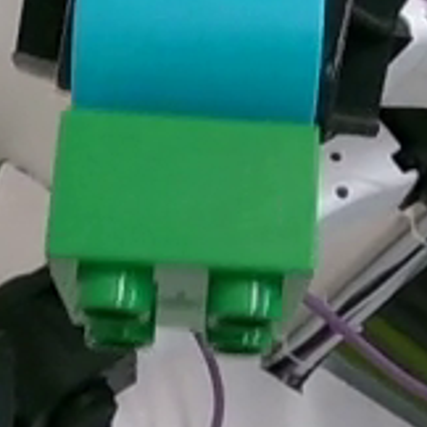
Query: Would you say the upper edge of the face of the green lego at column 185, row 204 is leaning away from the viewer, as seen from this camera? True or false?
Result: true
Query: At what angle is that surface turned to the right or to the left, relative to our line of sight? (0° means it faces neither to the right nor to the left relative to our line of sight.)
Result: 3 degrees left
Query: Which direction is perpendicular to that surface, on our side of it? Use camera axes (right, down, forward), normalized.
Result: [-0.02, -0.41, -0.91]
